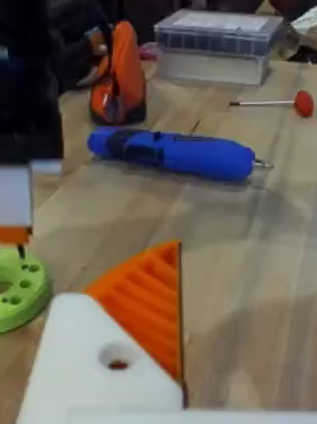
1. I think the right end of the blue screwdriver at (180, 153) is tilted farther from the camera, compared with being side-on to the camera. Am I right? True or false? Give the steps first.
Ends: right (271, 167); left (88, 139)
Axis, left to right (right, down, forward): (0.91, 0.18, -0.36)
Result: false
